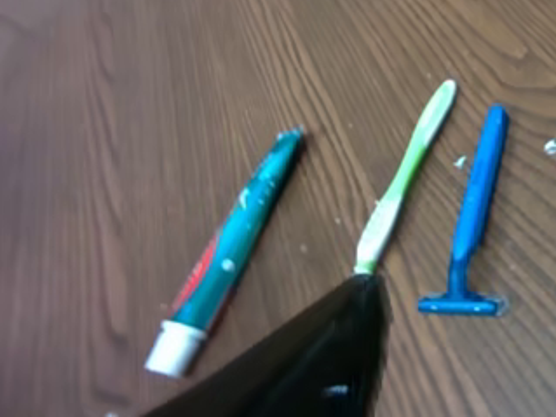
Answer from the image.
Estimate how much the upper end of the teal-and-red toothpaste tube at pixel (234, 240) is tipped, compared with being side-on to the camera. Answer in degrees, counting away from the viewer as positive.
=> 12
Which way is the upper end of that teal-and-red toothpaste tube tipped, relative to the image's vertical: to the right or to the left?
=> to the right
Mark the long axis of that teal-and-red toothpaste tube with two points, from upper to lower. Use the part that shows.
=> (297, 128) and (160, 373)
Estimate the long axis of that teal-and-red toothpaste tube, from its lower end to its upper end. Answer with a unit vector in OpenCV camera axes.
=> x=0.41, y=-0.88, z=0.26
